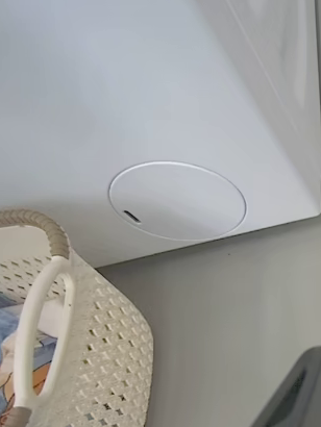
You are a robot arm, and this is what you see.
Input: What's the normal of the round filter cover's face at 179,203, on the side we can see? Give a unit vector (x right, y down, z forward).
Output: x=-0.12, y=0.82, z=-0.57
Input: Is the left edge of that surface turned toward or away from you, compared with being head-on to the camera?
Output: away
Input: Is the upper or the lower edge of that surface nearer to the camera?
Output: upper
